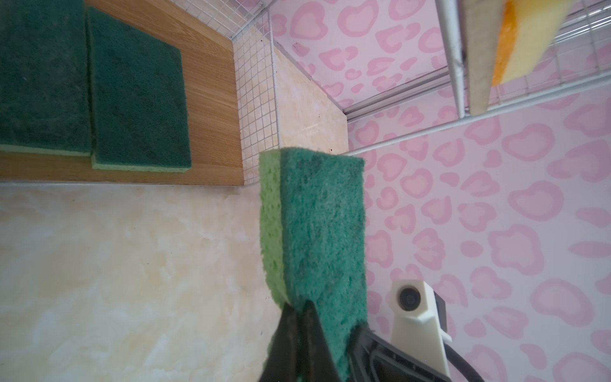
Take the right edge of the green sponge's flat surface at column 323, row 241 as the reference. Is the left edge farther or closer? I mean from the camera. Closer
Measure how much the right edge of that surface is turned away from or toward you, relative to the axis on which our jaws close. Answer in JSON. {"direction": "away", "degrees": 47}
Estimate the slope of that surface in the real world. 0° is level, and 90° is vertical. 10°
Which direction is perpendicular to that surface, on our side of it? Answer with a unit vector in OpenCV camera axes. (0.76, 0.01, -0.65)
